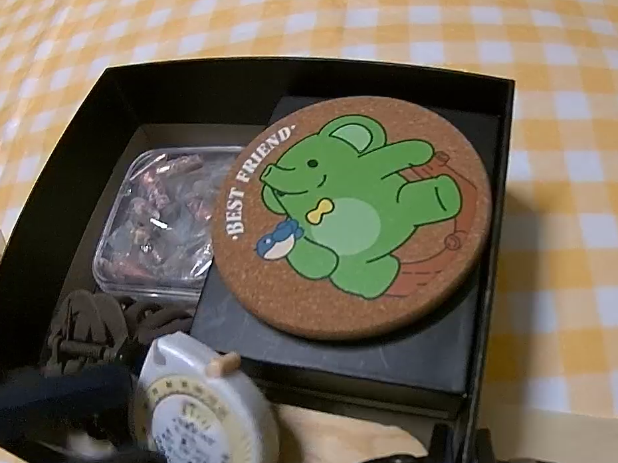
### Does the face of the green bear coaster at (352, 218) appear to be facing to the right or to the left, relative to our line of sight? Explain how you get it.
Normal (right, down, forward): (-0.24, -0.49, -0.84)
Result: to the left

